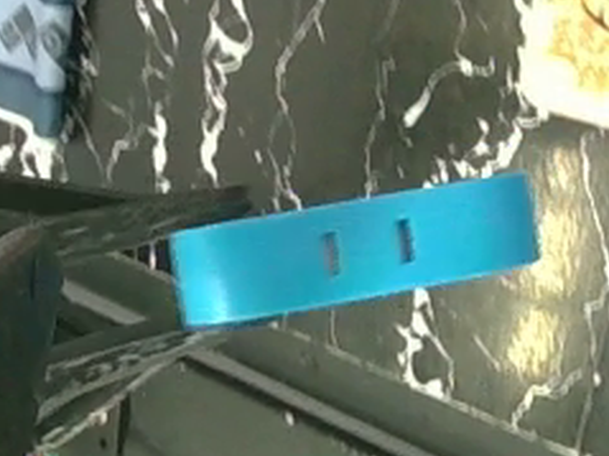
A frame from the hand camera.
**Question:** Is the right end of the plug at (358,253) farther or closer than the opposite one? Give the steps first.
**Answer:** Ends: right (540,215); left (174,290)
Axis, left to right (right, down, forward): [0.98, -0.19, 0.10]
Result: farther

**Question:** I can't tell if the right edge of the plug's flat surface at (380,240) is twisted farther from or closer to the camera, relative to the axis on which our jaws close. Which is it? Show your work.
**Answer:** Normal (right, down, forward): [0.14, 0.14, -0.98]
Line between the fingertips: [1.00, 0.00, -0.06]
Result: farther

